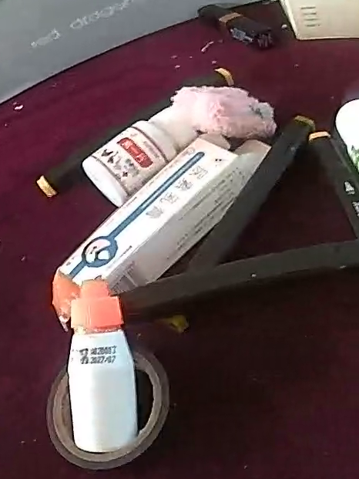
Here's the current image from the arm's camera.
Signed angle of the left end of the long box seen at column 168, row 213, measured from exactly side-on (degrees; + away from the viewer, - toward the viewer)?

-20

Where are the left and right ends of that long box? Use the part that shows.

column 79, row 295 and column 260, row 136

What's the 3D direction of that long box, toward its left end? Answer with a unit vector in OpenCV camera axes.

[-0.70, 0.65, -0.29]

